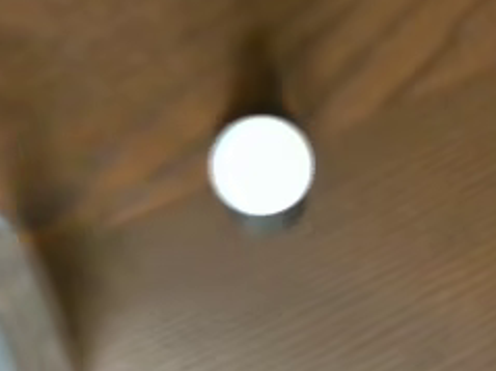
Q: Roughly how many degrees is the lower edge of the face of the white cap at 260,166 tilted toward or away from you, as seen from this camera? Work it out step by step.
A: Normal (right, down, forward): x=0.01, y=0.06, z=-1.00
Result: Away from me by 2°
